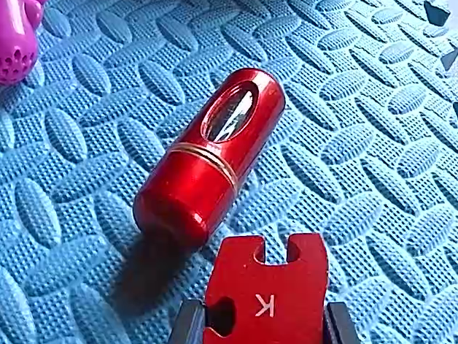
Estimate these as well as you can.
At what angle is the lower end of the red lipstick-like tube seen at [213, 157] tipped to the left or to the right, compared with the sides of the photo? To the left by 31 degrees.
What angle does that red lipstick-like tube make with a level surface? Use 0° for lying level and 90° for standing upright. 1 degree.
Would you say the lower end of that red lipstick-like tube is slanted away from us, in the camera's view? Nope.
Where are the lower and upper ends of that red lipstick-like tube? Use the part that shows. [163, 243] and [265, 71]
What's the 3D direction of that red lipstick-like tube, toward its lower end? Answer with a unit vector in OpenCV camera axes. x=-0.41, y=0.73, z=-0.54
